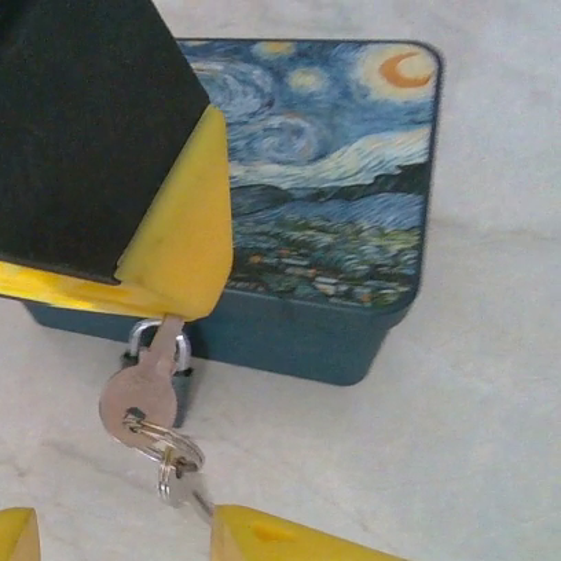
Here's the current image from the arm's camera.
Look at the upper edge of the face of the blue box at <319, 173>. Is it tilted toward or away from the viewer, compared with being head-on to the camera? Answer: away
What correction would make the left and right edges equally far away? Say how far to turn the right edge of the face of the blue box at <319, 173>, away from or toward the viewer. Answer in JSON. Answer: {"turn": "toward", "degrees": 6}
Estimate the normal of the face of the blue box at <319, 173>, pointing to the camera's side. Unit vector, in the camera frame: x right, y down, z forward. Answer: [0.04, -0.51, -0.86]
